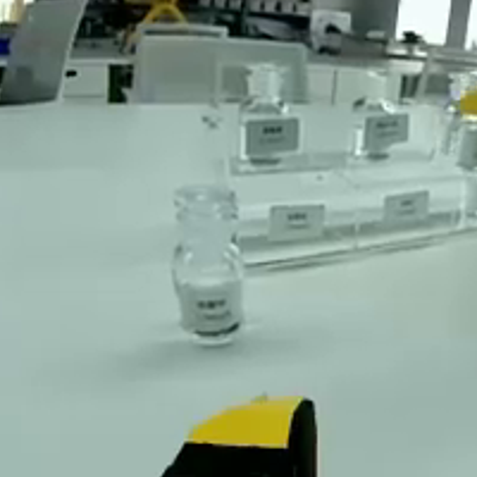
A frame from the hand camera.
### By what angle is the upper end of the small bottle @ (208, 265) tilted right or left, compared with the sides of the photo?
0 deg

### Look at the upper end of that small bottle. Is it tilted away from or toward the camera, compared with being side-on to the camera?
toward the camera

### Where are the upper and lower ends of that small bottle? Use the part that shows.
(210, 186) and (209, 344)

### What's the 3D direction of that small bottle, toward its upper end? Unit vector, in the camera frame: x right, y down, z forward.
x=0.04, y=-0.99, z=-0.14

